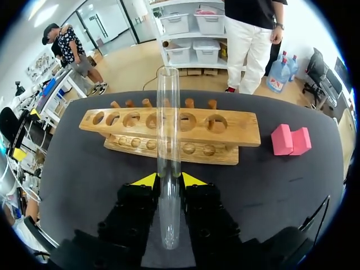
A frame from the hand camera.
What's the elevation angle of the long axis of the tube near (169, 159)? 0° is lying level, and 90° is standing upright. 16°
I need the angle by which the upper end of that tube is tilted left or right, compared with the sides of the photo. Left by 1°
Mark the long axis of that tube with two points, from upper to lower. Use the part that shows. (168, 67) and (171, 249)
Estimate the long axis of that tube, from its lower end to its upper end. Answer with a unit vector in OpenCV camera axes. x=-0.03, y=-0.98, z=0.17
